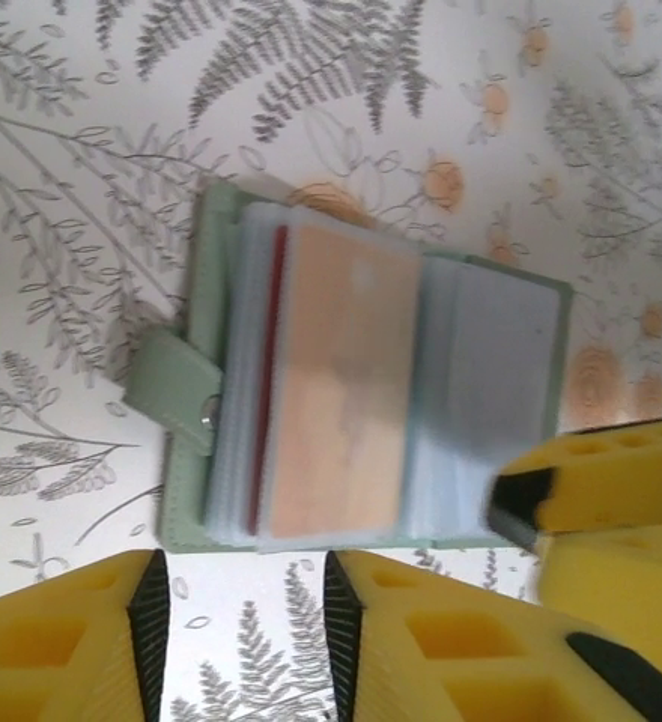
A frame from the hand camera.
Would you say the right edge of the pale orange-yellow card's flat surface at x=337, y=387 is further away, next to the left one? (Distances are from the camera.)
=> Yes.
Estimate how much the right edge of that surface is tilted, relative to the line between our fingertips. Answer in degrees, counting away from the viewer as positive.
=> 34
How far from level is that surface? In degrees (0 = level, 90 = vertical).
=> 8 degrees.
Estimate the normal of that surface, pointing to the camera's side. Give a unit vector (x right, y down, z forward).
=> [0.68, 0.02, -0.73]
